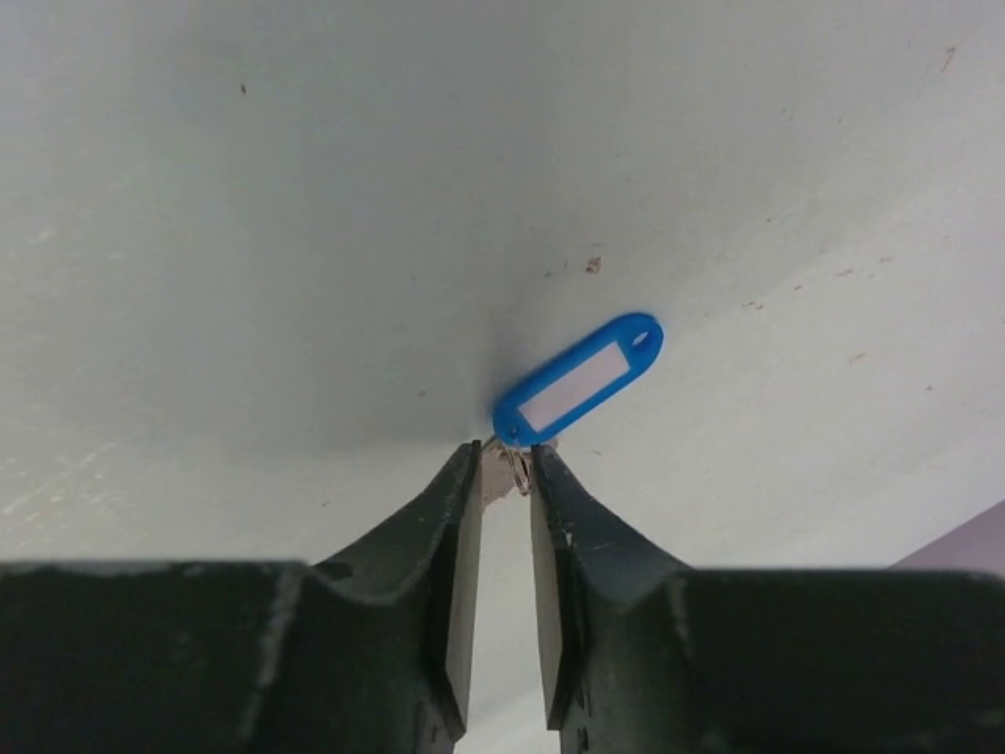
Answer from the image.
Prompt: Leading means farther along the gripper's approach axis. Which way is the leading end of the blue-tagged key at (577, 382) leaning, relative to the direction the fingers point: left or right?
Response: right

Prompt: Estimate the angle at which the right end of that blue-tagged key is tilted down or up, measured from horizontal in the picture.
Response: up by 35°

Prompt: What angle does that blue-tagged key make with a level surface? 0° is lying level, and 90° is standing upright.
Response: 2°

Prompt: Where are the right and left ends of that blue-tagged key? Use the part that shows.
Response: (659, 324) and (497, 438)

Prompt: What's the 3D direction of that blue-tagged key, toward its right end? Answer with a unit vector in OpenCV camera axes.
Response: [0.81, -0.58, -0.09]

